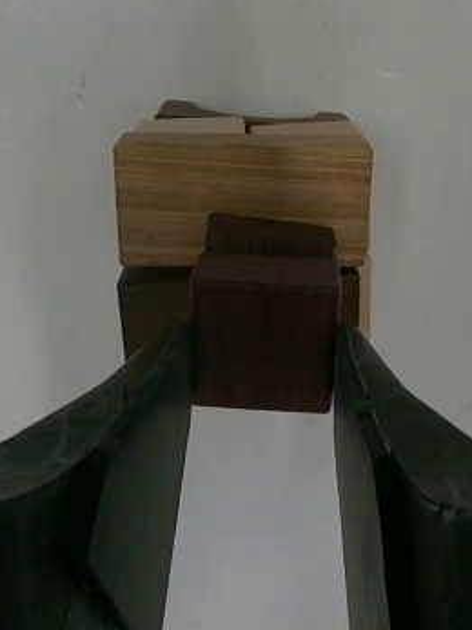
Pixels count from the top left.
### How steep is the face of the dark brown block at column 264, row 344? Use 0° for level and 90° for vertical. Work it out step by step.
Normal (right, down, forward): [-0.13, 0.43, -0.89]
Up: [0.00, 0.43, -0.90]
Result: 8 degrees

